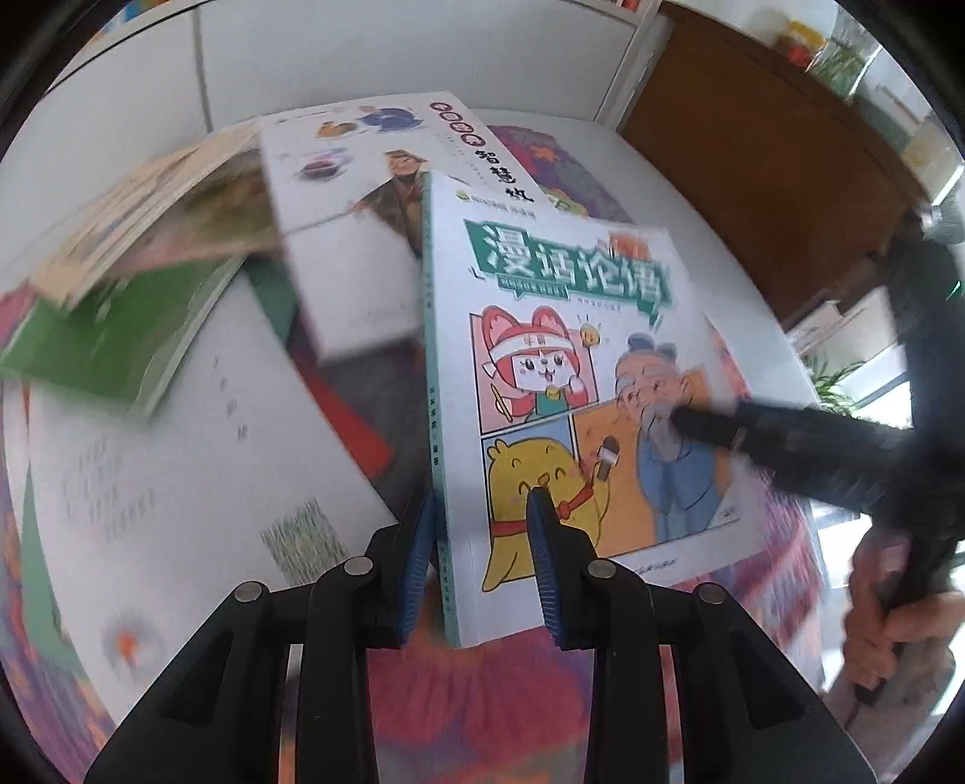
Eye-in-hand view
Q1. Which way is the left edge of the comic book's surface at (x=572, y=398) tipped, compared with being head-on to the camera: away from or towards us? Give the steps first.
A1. Normal (right, down, forward): (0.30, -0.37, -0.88)
Result: towards

